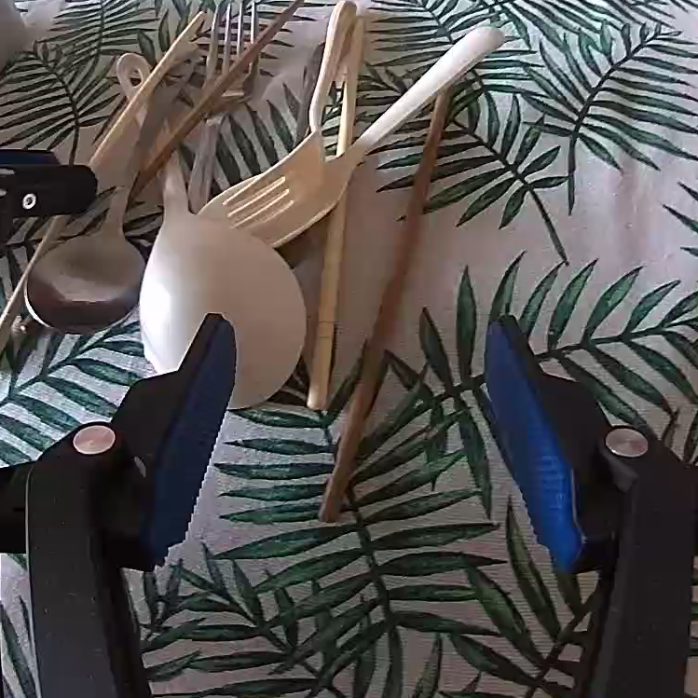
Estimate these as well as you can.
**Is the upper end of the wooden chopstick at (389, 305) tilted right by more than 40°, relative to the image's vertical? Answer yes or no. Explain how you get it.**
Ends: upper (446, 86); lower (325, 521)
Result: No

